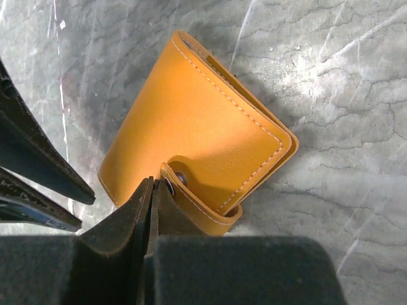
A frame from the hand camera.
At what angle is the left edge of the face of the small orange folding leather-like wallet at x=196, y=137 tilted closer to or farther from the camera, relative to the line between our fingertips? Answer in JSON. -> {"direction": "farther", "degrees": 41}
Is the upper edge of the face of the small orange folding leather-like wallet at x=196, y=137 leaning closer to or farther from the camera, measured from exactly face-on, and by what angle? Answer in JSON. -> {"direction": "closer", "degrees": 7}
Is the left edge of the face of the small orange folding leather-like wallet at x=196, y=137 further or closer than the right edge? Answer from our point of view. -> further
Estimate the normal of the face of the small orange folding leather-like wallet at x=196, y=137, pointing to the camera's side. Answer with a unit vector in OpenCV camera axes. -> [-0.56, 0.13, -0.82]
